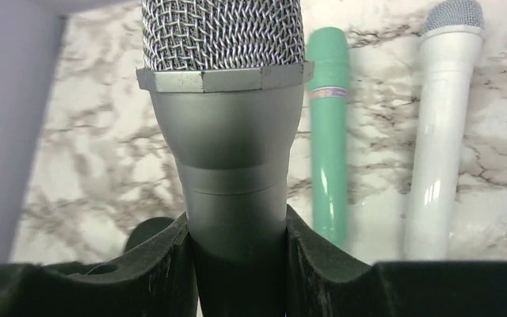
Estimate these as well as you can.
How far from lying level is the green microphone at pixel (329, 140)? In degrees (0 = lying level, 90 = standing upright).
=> 5°
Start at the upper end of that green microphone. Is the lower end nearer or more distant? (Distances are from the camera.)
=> nearer
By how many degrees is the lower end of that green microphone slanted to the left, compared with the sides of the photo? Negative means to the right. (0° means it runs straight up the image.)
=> 0
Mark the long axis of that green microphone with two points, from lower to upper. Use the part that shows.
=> (328, 247) and (329, 26)
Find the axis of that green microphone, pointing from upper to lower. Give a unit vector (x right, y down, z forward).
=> x=-0.02, y=0.99, z=-0.11
